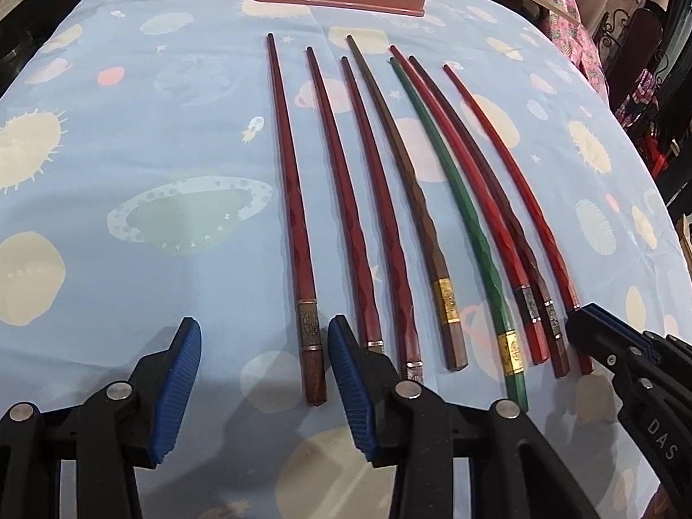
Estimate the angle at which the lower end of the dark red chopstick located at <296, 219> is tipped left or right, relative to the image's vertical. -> 7 degrees right
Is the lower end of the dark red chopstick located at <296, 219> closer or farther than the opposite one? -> Closer
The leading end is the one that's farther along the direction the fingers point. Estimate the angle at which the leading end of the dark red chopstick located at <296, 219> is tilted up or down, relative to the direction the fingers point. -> 45 degrees up
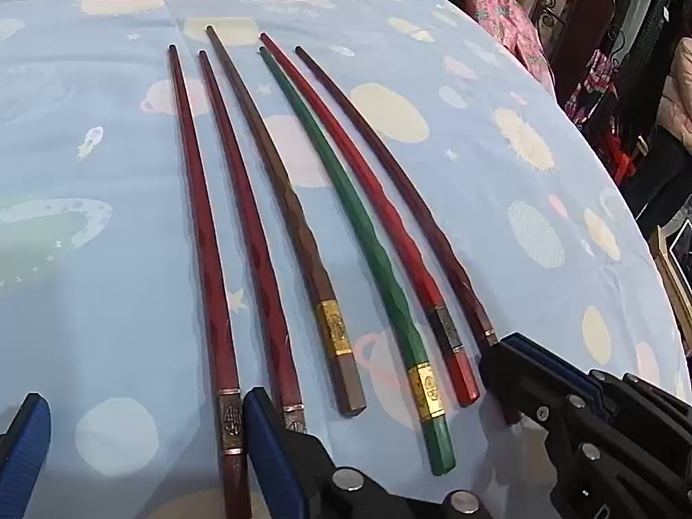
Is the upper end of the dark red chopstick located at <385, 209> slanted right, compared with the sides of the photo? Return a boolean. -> False
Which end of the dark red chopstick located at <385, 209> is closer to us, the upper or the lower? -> The lower end
